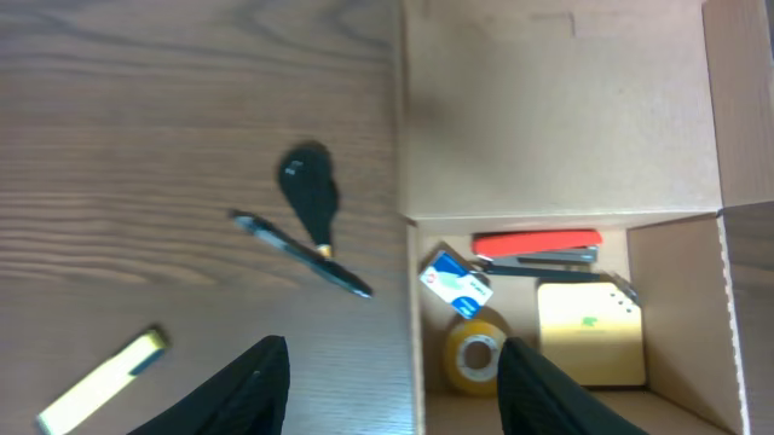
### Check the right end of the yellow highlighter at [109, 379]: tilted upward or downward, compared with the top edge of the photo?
Upward

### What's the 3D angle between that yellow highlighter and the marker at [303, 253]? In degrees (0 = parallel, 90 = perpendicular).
68°

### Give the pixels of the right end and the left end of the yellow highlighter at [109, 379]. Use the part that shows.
[163, 337] and [41, 430]

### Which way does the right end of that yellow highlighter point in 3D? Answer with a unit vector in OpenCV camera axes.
[0.79, -0.61, 0.03]

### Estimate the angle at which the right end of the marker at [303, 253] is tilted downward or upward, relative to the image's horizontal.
31° downward

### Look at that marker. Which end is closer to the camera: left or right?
The right end

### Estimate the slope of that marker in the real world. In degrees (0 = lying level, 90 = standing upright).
2°

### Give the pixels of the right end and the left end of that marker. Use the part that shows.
[371, 295] and [231, 209]

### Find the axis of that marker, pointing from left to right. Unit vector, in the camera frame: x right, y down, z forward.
[0.86, 0.49, -0.13]

